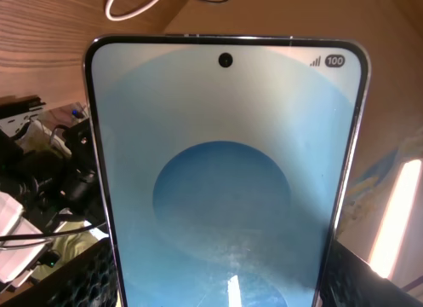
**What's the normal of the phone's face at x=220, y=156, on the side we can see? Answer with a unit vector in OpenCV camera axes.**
(-0.03, 0.34, -0.94)

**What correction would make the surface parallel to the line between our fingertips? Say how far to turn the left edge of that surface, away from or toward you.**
0 degrees

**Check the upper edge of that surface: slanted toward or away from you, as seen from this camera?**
toward

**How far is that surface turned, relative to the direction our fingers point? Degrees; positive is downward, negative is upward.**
-6

